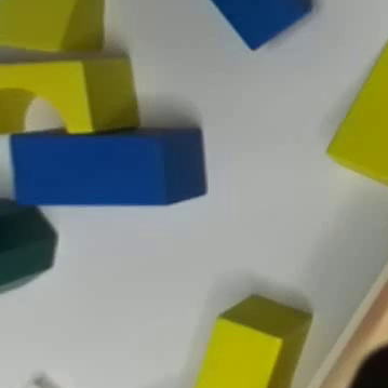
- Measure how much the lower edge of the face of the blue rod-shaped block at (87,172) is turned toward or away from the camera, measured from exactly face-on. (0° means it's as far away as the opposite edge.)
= away from the camera by 12 degrees
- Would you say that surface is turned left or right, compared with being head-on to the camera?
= left
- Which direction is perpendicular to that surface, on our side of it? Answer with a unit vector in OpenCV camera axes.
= (-0.48, 0.19, -0.85)
